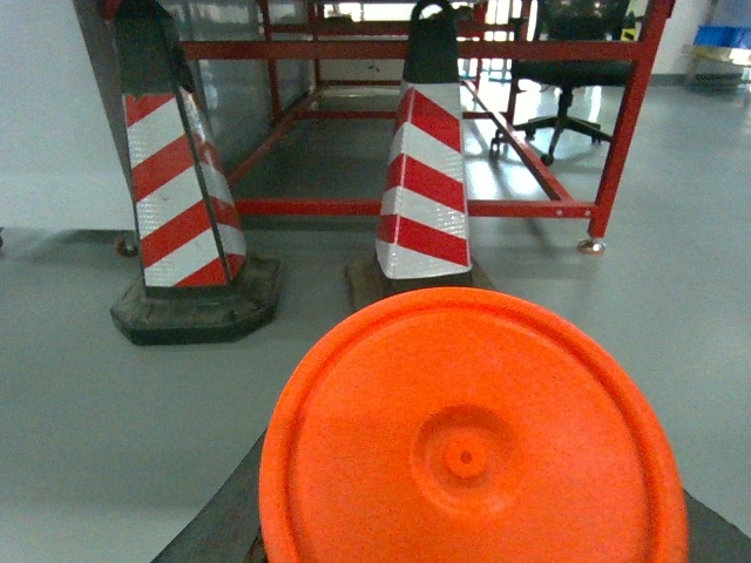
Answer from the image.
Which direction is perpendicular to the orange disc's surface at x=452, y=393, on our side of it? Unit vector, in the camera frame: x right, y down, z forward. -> [-0.07, -0.13, -0.99]
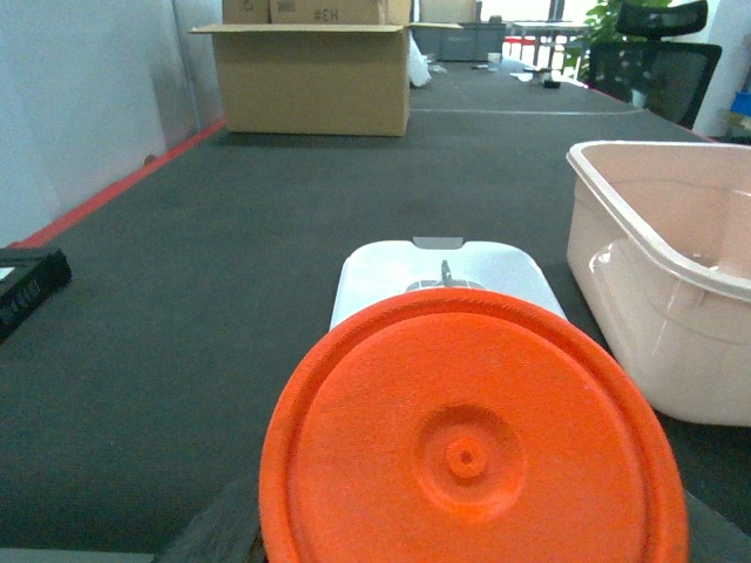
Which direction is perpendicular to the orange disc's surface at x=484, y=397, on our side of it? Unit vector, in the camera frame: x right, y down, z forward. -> [-0.03, -0.23, -0.97]
